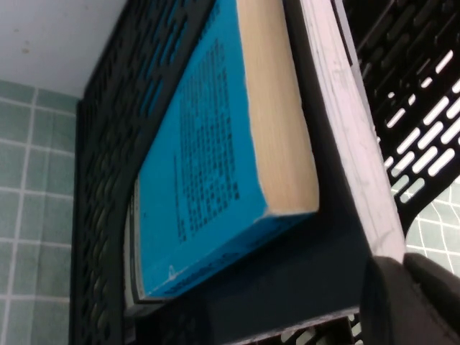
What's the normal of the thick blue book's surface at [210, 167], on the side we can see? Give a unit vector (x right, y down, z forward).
(-0.87, -0.12, -0.48)
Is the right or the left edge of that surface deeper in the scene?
The left edge.
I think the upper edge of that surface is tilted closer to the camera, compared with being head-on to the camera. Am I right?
No.
